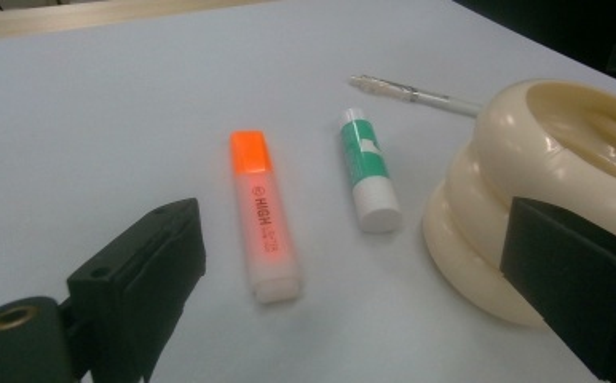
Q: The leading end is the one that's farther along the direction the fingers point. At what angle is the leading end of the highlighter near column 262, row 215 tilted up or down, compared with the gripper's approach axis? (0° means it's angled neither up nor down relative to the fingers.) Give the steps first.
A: Ends: upper column 243, row 130; lower column 280, row 301
Axis, lower to upper (right, down, forward): [-0.25, -0.75, 0.61]
Fingers: [0.03, -0.30, 0.95]
Result: 34 degrees up.
